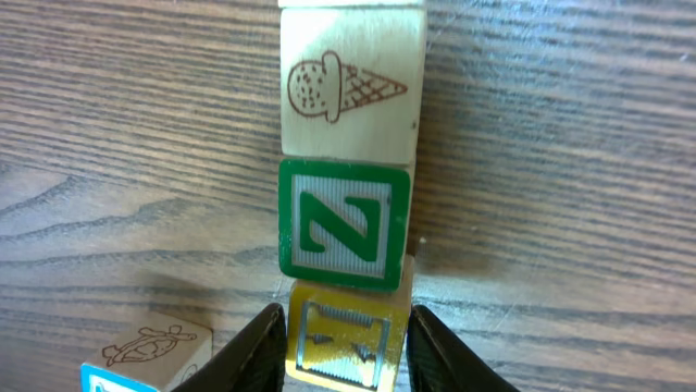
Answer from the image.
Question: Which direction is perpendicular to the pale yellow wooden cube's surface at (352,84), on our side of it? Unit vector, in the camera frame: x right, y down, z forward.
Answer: x=-0.20, y=0.28, z=-0.94

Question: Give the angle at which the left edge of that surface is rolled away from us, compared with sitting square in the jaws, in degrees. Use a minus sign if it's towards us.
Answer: 12

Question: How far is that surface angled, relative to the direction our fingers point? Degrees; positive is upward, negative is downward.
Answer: 8

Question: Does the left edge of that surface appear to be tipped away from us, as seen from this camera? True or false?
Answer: true

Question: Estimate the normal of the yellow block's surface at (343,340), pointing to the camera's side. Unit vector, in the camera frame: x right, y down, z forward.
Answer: x=-0.20, y=0.26, z=-0.94

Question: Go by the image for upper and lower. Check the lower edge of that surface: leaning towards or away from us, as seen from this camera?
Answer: away from us

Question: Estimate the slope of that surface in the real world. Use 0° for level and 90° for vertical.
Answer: 1 degree

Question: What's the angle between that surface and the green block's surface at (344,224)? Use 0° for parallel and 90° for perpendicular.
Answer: 0 degrees

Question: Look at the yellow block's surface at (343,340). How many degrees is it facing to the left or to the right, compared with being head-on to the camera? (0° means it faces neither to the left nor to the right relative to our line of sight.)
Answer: 15 degrees to the left

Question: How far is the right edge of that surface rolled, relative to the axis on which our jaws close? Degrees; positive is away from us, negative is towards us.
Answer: -12

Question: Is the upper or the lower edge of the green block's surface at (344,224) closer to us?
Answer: the upper edge

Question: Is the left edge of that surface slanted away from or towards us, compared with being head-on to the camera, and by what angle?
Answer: 13 degrees away from us

